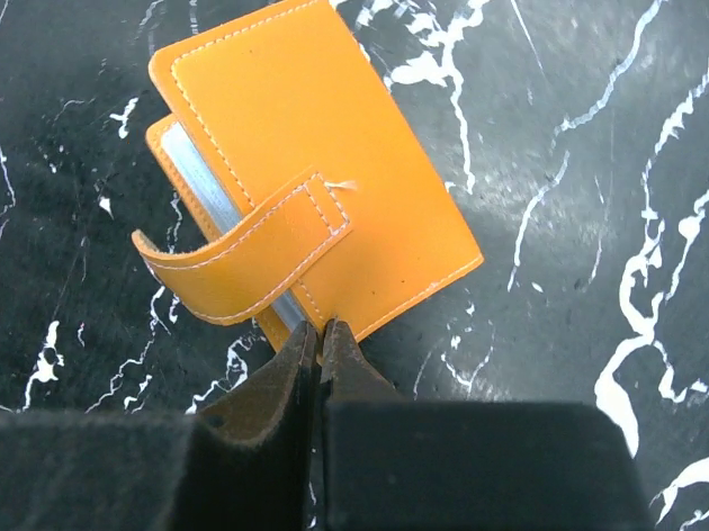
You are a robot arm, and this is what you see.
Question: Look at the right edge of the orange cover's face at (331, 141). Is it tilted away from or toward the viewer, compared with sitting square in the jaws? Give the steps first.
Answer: Normal (right, down, forward): x=0.33, y=-0.05, z=-0.94
Line between the fingertips: x=1.00, y=-0.01, z=0.03
Result: Away

